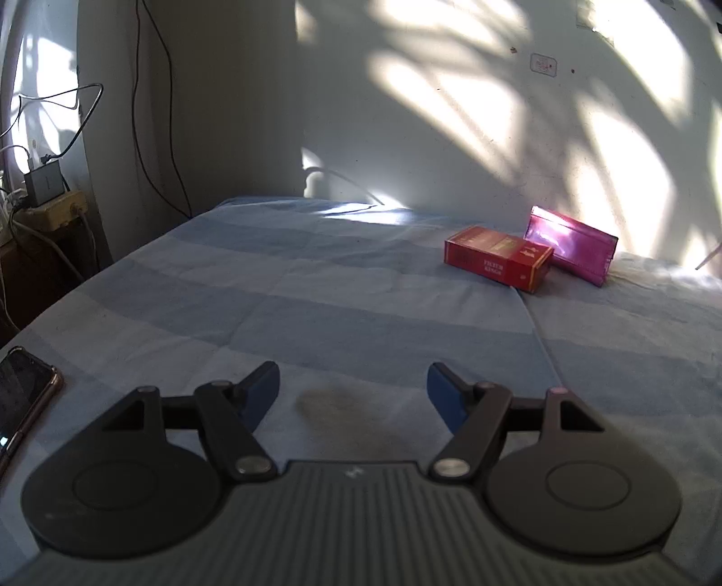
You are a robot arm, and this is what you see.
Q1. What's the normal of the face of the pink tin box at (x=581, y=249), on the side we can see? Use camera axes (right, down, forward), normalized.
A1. [-0.67, 0.03, -0.74]

